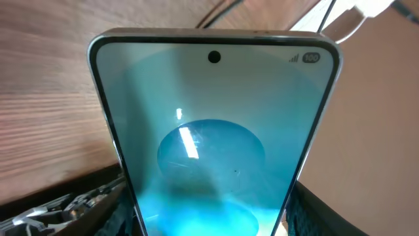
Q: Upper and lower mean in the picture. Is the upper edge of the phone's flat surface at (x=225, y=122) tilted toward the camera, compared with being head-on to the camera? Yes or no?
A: yes
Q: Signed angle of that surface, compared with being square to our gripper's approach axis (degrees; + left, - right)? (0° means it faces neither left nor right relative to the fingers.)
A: 1
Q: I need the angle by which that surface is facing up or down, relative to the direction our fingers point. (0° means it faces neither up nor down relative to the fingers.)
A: down by 4 degrees
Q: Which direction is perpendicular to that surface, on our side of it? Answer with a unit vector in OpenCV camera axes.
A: [-0.02, 0.49, -0.87]
